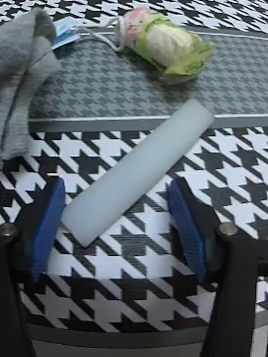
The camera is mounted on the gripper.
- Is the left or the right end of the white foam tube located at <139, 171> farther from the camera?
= right
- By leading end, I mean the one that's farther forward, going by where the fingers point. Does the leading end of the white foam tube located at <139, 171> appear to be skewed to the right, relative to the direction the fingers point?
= yes
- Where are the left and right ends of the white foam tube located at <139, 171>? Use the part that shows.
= <70, 232> and <204, 106>
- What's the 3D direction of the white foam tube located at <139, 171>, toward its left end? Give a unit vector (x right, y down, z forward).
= x=-0.69, y=0.65, z=-0.31
